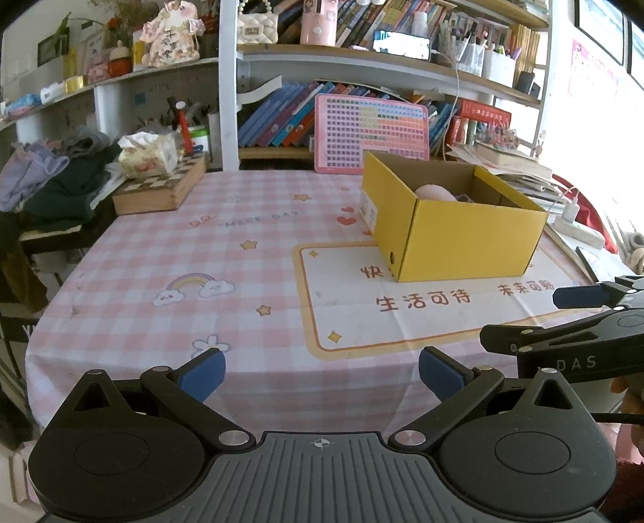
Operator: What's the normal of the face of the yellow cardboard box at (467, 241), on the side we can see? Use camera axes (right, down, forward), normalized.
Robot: x=0.14, y=0.58, z=-0.81
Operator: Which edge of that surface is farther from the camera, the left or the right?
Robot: right
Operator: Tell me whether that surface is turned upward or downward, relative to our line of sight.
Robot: down
